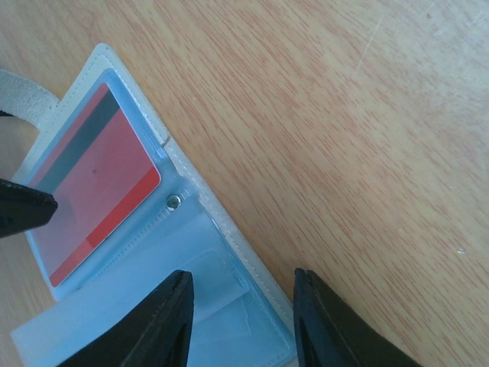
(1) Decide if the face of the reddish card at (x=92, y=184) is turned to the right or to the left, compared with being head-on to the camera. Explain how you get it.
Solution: Normal (right, down, forward): (-0.44, -0.05, -0.90)
Result: Left
